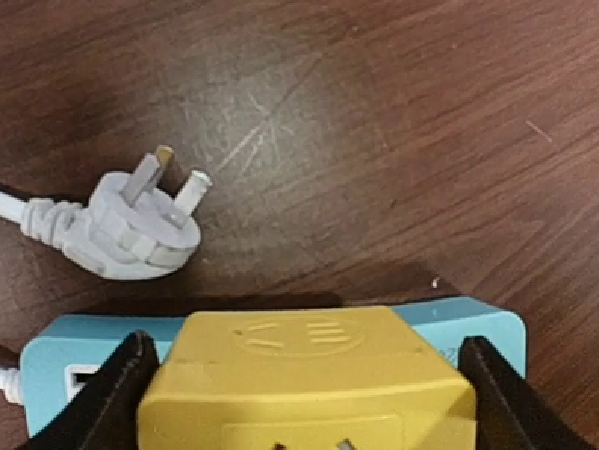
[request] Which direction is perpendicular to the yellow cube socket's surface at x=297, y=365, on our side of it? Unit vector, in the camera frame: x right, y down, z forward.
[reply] [-0.03, -0.99, -0.13]
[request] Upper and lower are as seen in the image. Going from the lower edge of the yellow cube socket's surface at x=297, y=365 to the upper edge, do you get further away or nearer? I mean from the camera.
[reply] further away
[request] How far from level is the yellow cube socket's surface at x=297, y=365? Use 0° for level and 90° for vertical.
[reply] 87 degrees
